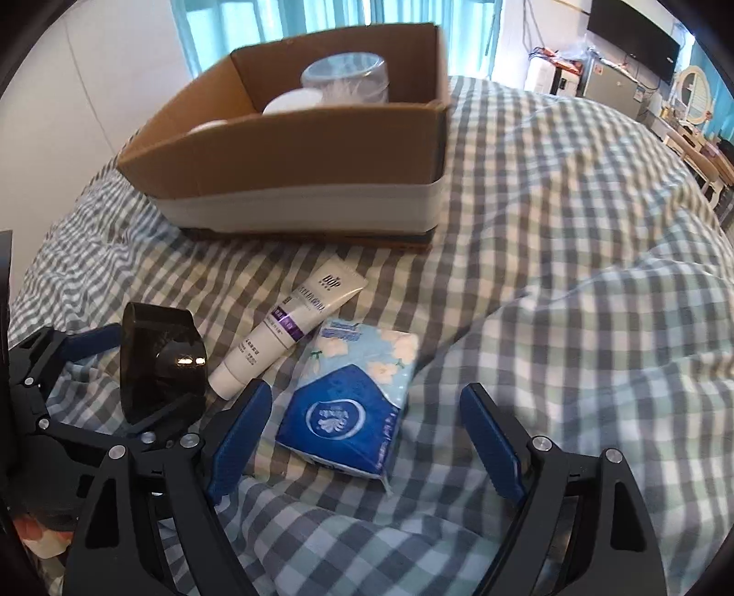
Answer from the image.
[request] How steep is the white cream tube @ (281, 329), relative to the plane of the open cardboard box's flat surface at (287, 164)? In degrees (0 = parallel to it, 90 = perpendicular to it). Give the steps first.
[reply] Ends: right (354, 265); left (211, 395)
Axis, left to right (right, down, forward): x=0.68, y=-0.64, z=0.35
Other normal: x=-0.15, y=0.91, z=-0.38
Result: 55 degrees.
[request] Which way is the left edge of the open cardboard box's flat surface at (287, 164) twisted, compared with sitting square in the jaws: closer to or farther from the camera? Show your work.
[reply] Normal (right, down, forward): x=-0.15, y=0.91, z=-0.38
Line between the fingertips: x=1.00, y=0.00, z=0.00
Result: Farther.
